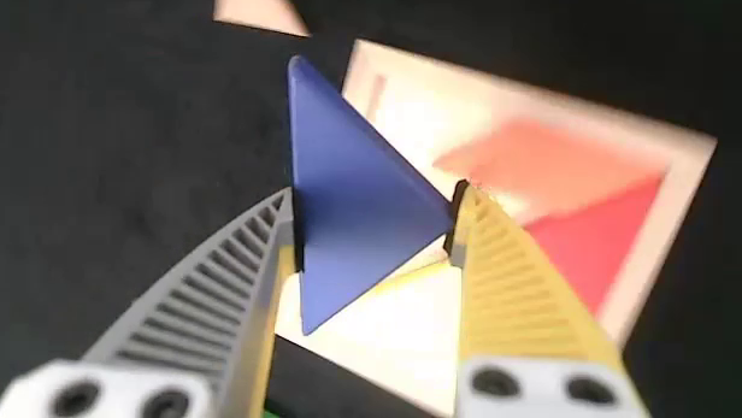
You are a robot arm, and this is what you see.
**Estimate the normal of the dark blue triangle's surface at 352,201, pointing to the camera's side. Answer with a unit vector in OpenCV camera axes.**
(-0.16, 0.53, -0.83)

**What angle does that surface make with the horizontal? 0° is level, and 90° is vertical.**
14°.

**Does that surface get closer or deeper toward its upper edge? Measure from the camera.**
Closer.

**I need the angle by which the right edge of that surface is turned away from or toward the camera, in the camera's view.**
Toward the camera by 12°.

